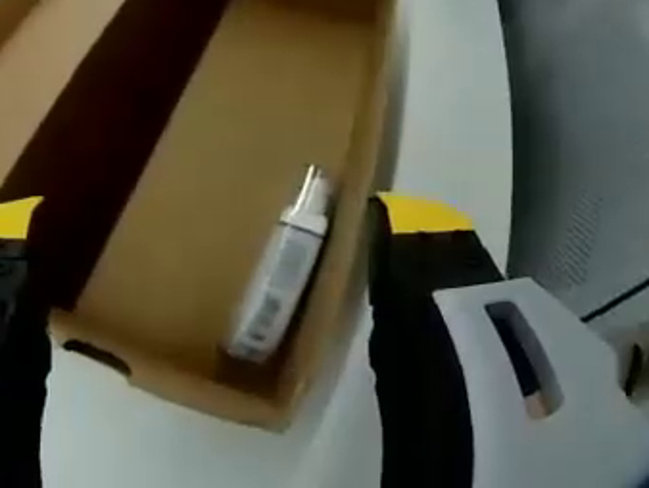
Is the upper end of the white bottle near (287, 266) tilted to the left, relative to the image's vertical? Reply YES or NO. NO
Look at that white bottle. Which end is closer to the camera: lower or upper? lower
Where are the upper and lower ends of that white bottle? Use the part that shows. (325, 169) and (242, 359)
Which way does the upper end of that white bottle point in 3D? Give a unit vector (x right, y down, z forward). [0.30, -0.90, 0.30]
